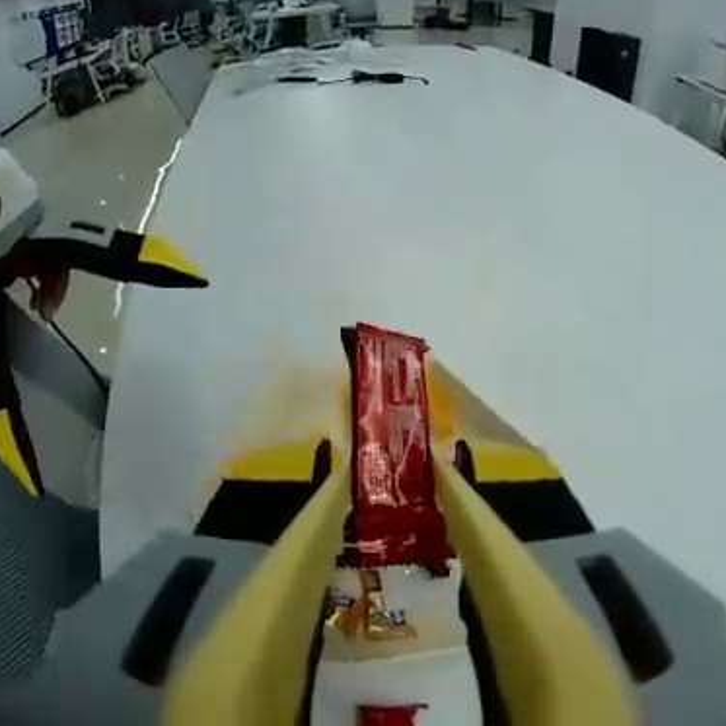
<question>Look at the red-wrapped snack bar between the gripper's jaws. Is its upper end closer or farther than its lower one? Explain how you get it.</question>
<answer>Ends: upper (389, 322); lower (397, 570)
Axis, lower to upper (right, down, forward): [0.03, -0.79, 0.62]
Result: farther</answer>
